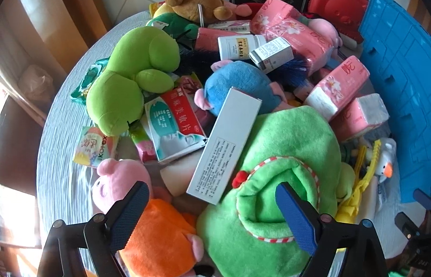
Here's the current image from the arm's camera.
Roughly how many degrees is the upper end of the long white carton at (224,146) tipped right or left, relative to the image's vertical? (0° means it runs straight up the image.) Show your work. Ends: upper (247,92); lower (200,200)
Result: 23 deg right
